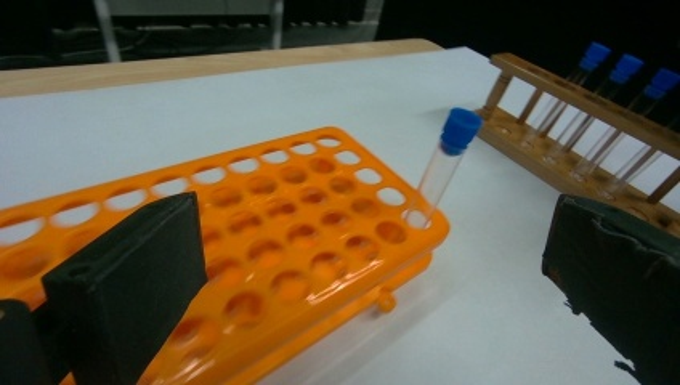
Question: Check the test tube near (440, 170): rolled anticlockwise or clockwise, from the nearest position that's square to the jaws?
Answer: clockwise

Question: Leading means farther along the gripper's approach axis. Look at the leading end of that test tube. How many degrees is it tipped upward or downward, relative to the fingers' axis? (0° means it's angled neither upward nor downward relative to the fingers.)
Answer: 64 degrees down

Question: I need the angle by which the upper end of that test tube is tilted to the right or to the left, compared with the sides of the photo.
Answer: 24 degrees right

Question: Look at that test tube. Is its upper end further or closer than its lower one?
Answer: closer

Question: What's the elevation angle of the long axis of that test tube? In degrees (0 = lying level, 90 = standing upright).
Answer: 87 degrees

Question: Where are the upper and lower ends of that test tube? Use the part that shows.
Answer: (467, 110) and (415, 227)

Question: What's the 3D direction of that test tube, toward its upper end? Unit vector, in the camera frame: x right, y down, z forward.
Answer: (0.14, -0.71, -0.69)

